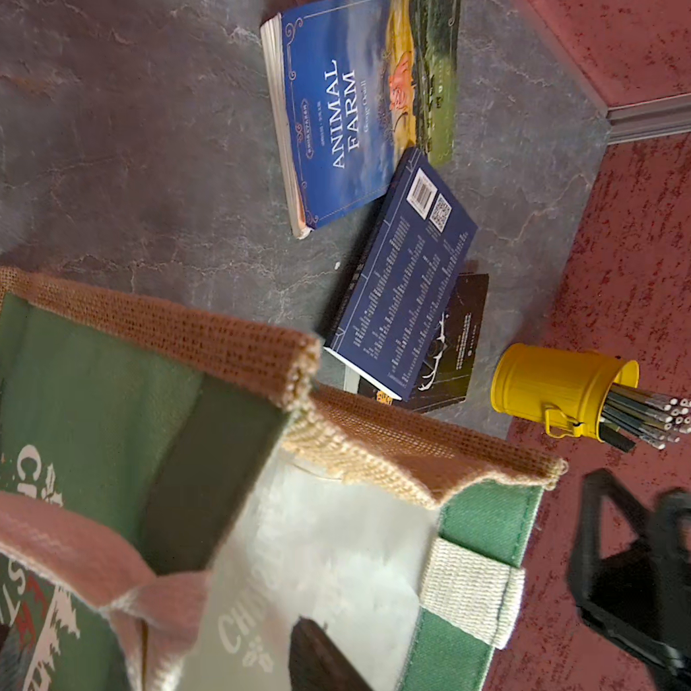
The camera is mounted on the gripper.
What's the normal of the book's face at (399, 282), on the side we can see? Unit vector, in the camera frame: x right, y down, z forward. [0.76, 0.15, -0.63]
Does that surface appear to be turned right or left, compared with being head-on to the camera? Right
